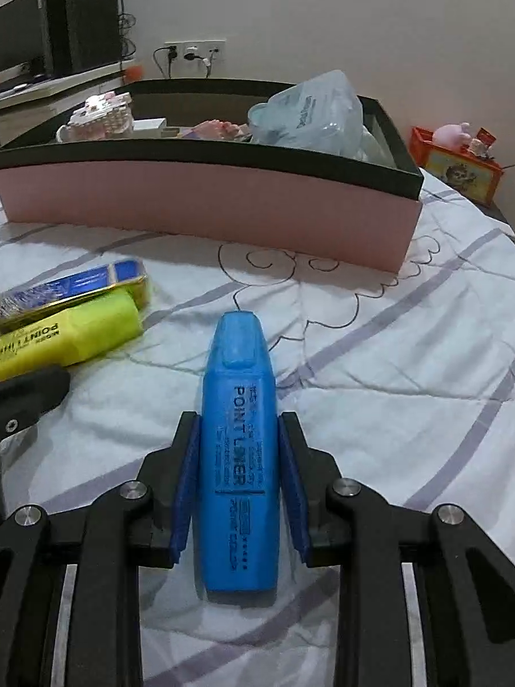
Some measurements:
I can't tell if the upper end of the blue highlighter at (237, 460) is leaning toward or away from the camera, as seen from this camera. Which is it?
Away

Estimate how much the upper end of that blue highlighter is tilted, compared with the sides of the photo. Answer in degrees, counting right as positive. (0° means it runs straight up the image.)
2

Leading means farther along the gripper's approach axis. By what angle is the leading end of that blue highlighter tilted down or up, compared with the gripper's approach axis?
Up by 40 deg

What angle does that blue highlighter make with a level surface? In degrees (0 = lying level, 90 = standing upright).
6 deg

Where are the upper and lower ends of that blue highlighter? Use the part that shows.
(242, 311) and (232, 605)

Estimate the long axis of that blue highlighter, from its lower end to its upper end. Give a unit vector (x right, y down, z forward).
[0.00, -0.83, 0.56]

